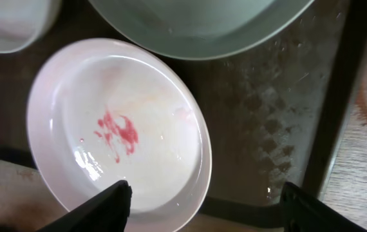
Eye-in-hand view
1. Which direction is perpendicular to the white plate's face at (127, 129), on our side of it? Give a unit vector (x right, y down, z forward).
[-0.34, 0.28, -0.90]
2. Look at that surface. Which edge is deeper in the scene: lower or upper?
Lower.
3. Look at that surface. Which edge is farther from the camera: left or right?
Left.
